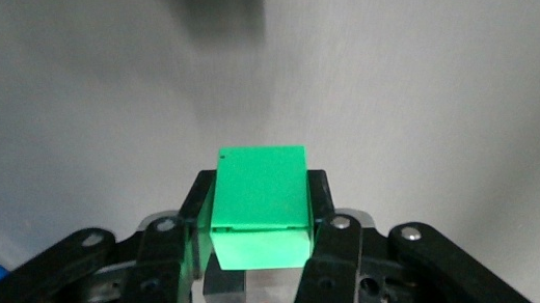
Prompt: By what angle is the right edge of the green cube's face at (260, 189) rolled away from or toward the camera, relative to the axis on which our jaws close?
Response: 1 degree away.

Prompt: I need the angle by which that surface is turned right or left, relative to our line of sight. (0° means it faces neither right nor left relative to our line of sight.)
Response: 4 degrees left.

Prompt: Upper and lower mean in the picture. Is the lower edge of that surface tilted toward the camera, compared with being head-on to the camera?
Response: Yes.

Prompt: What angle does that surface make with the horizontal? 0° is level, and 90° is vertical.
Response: 88 degrees.

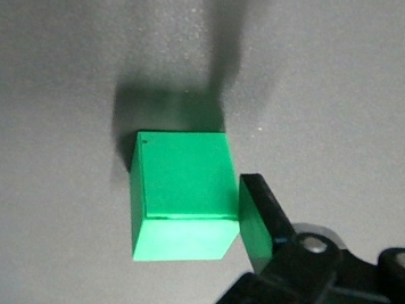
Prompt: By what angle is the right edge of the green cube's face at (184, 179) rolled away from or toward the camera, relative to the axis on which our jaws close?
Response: 7 degrees away.

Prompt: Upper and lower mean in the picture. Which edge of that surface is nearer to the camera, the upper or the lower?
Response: Lower.

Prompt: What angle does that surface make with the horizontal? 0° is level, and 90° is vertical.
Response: 89 degrees.

